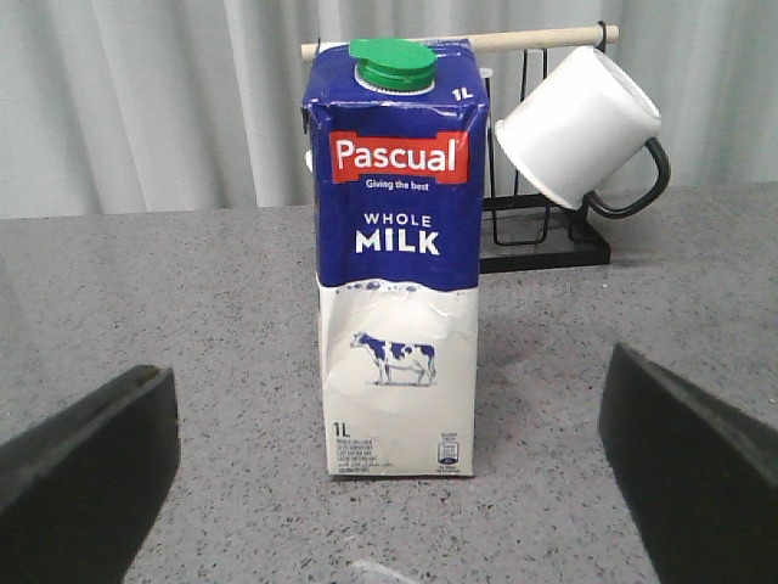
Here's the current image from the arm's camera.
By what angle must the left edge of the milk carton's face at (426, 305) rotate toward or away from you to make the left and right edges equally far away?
0°
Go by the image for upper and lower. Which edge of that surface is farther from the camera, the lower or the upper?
lower
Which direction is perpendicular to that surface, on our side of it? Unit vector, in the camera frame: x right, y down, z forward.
x=-0.06, y=0.47, z=-0.88
